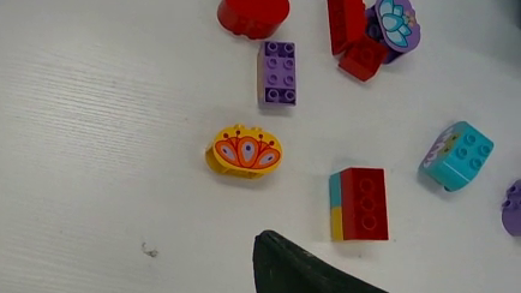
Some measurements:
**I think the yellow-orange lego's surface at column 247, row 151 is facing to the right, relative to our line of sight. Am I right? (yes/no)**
yes

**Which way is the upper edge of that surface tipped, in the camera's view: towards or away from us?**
away from us

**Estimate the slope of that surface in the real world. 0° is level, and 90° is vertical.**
1 degree

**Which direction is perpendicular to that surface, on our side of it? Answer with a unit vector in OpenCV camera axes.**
x=0.32, y=-0.22, z=-0.92

